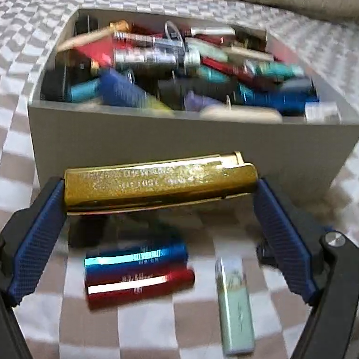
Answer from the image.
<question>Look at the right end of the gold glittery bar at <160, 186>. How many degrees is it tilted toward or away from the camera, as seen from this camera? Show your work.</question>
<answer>Ends: right <257, 172>; left <63, 193>
Axis, left to right (right, down, forward): (0.99, -0.11, 0.10)
Result: 2 degrees away</answer>
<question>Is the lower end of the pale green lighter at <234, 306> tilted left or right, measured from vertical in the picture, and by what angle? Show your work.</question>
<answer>Ends: lower <241, 356>; upper <226, 255>
Result: 8 degrees right</answer>
